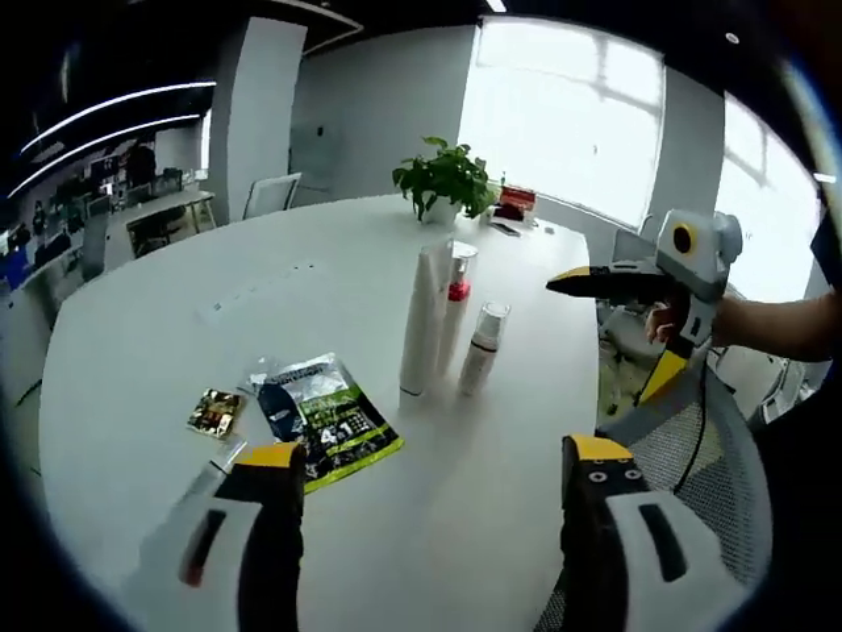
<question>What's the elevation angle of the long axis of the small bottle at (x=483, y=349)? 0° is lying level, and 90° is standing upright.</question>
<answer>87 degrees</answer>
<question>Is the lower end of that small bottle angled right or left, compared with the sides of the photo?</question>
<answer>Left</answer>
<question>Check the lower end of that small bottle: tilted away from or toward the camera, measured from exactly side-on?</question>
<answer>Away</answer>
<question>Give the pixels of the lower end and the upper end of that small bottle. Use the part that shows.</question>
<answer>(x=466, y=395) and (x=498, y=302)</answer>
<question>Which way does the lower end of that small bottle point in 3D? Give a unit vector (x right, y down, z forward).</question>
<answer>x=-0.16, y=0.86, z=0.49</answer>
